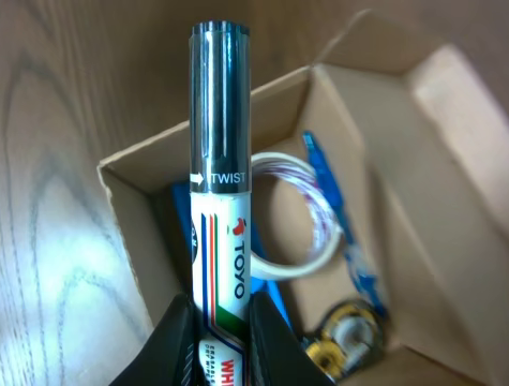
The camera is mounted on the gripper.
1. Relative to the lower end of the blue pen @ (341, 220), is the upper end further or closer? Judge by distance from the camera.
closer
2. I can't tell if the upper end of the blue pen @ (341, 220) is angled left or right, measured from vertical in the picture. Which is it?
left
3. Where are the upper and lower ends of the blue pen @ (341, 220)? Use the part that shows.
(308, 130) and (377, 318)
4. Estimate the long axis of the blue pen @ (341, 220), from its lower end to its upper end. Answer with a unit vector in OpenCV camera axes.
(-0.36, -0.93, -0.11)
